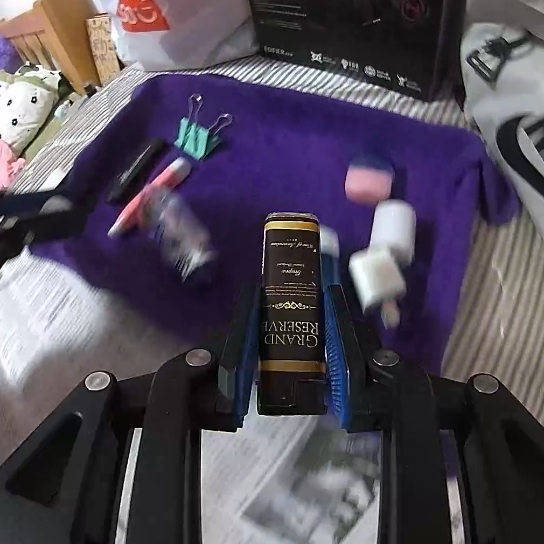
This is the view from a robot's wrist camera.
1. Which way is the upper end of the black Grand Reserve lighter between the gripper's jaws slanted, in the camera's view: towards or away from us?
Away.
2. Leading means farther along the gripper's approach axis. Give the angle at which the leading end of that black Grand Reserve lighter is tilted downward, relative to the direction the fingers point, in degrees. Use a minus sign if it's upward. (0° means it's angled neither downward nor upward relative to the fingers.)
-42
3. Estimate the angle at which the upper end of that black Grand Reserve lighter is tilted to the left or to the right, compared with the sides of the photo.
0 degrees.
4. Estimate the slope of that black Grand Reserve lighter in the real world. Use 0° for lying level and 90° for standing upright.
1 degree.
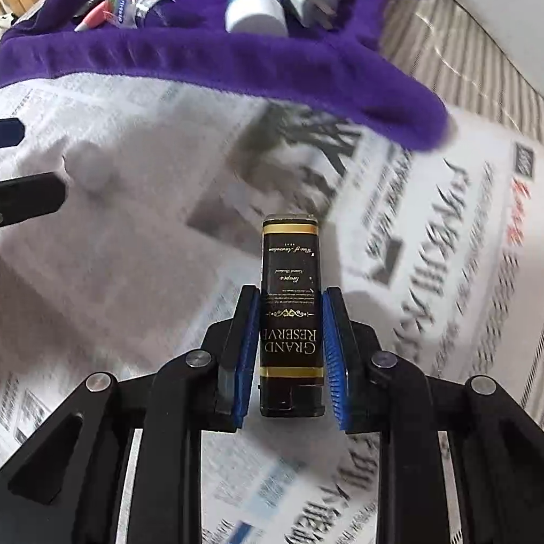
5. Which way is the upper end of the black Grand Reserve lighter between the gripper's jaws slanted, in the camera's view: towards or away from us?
Away.
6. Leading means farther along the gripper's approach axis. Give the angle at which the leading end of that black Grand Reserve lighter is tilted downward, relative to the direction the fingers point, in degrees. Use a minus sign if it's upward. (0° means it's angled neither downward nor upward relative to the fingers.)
-49
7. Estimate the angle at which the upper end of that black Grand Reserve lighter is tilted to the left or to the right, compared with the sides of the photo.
1 degree left.
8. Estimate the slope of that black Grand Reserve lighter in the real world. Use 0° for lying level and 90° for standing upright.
1 degree.
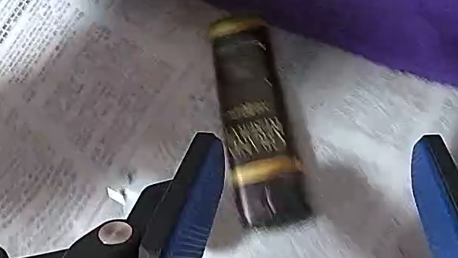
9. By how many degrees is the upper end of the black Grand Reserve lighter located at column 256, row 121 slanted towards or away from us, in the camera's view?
23 degrees away.
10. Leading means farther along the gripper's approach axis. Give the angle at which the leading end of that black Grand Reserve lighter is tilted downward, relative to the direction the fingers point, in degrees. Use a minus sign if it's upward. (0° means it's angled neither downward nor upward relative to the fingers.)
-43
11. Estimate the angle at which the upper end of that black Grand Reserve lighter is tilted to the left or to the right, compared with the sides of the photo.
12 degrees left.
